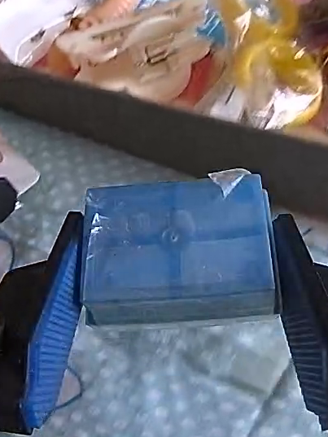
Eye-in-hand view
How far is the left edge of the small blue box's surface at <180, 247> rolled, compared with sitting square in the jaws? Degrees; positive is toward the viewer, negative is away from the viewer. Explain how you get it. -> Normal (right, down, forward): (-0.12, -0.40, -0.91)
Line between the fingertips: (1.00, 0.01, -0.03)
Result: -6
